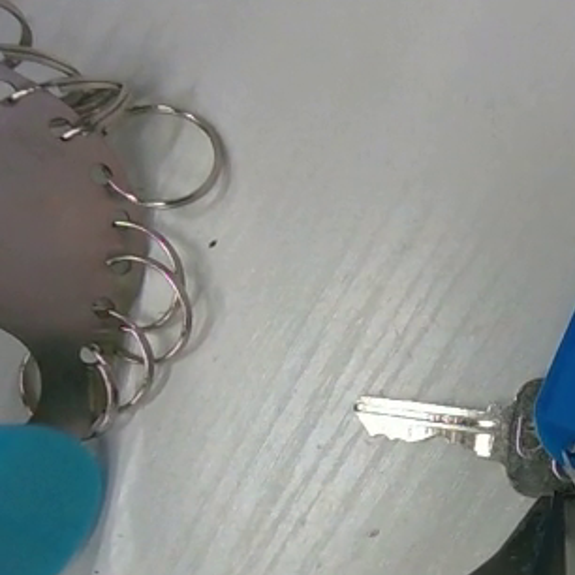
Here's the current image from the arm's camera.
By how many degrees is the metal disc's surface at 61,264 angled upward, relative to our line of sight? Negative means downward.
-5
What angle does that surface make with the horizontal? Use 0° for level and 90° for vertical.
64 degrees.
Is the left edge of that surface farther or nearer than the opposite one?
Nearer.
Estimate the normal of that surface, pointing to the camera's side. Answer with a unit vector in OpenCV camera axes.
[0.61, 0.11, -0.79]
